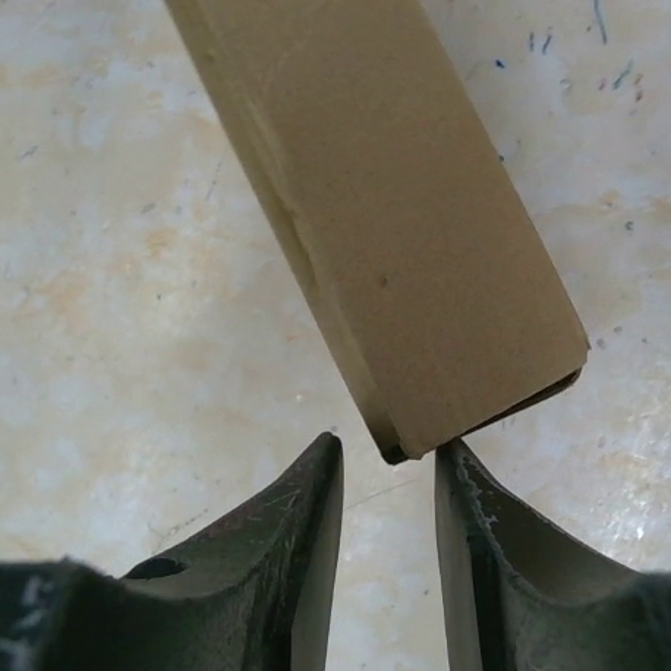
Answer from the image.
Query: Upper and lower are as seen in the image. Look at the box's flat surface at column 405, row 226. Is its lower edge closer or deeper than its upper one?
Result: Closer
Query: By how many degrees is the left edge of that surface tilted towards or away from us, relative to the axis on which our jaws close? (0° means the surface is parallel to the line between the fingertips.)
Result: Towards us by 4°
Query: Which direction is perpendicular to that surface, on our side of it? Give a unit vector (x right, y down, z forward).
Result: [-0.03, -0.09, -1.00]
